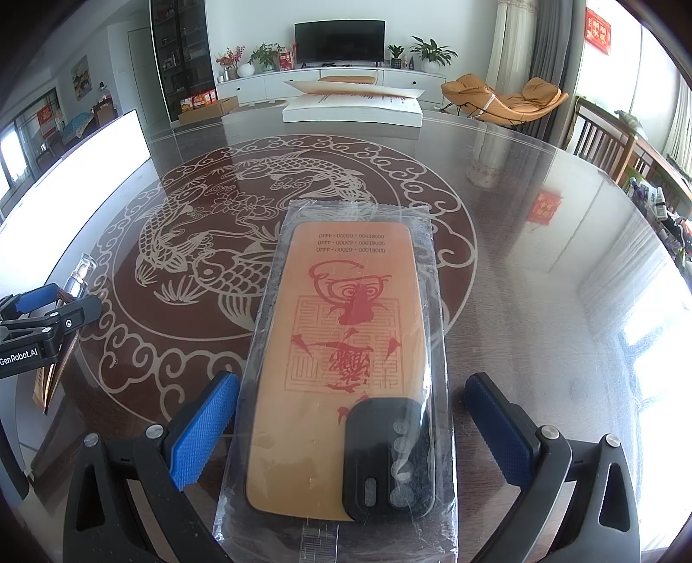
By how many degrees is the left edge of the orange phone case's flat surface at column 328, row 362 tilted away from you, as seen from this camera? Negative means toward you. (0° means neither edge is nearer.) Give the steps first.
Normal (right, down, forward): [-0.02, -0.65, -0.76]
Result: 5
